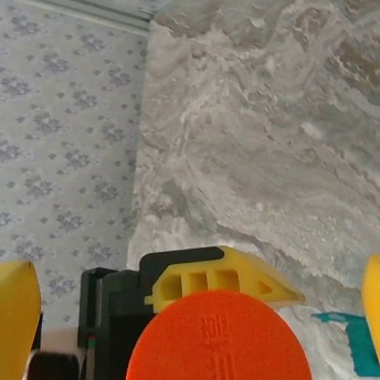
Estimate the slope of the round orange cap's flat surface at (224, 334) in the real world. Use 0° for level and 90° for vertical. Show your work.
Normal (right, down, forward): (0.00, -0.38, -0.92)
Up: (-0.85, -0.07, -0.52)
Result: 59 degrees

